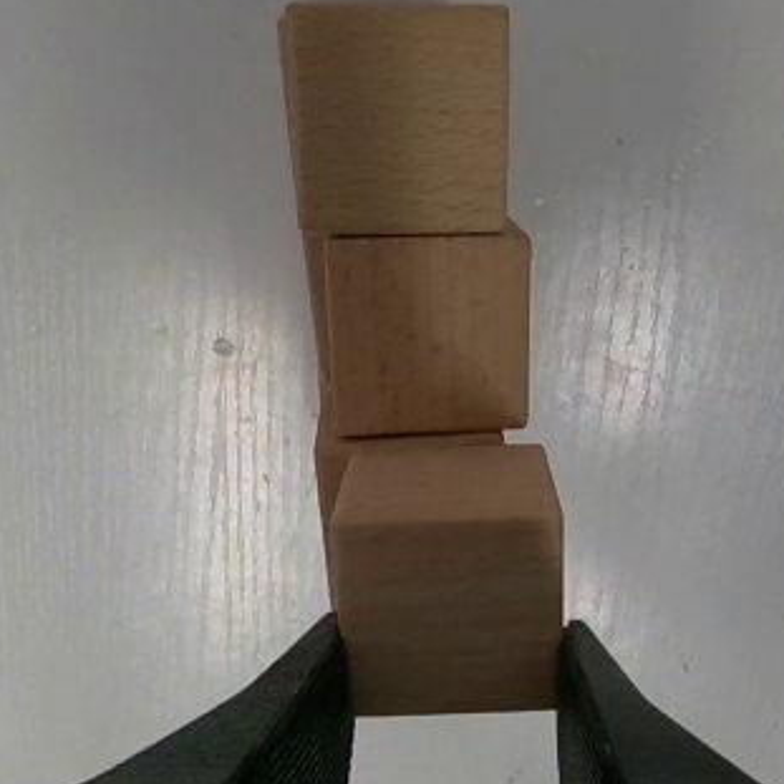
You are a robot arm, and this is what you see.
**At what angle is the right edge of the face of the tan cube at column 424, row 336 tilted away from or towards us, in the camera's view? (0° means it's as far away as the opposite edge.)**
Away by 3 degrees

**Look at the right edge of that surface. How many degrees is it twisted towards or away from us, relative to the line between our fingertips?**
Away by 7 degrees

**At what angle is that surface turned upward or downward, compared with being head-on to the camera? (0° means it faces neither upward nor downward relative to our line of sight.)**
Down by 14 degrees

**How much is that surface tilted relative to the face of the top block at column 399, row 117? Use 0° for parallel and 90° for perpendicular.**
1 degree

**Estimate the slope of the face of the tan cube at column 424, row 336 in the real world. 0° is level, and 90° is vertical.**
1 degree

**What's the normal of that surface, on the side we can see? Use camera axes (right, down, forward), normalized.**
[0.02, 0.30, -0.95]

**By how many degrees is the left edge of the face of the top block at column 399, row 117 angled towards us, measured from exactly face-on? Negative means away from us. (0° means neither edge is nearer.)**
1

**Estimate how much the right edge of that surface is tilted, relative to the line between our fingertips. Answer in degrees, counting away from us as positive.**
7

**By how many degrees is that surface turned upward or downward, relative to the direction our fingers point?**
Up by 25 degrees

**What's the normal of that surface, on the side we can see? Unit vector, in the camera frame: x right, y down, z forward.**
[0.01, 0.32, -0.95]

